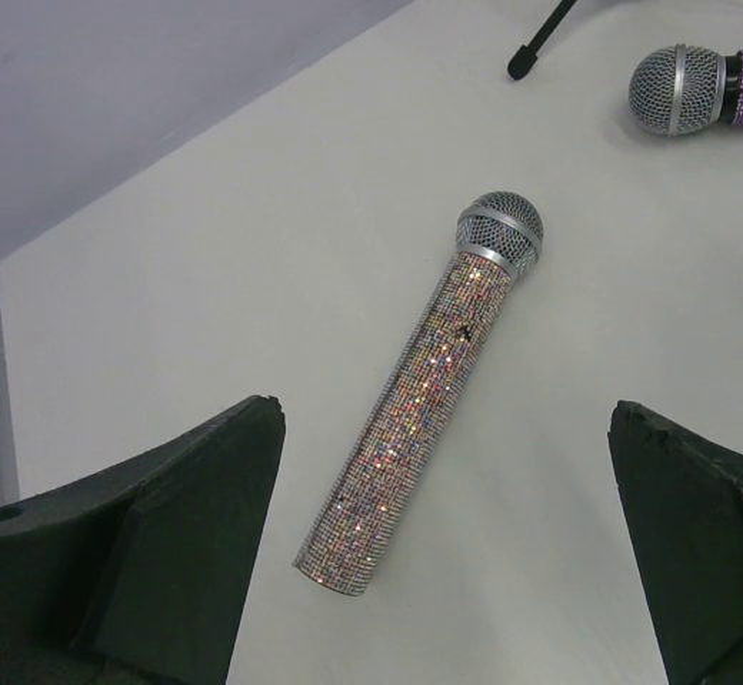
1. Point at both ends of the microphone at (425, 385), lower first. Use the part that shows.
(323, 585) and (520, 196)
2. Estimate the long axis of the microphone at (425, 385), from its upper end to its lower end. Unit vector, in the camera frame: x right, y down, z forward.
x=-0.46, y=0.87, z=-0.16
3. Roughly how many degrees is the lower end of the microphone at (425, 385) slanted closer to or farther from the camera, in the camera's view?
closer to the camera by 9°
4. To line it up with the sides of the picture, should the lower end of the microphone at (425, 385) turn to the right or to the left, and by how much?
turn it to the right by 27°
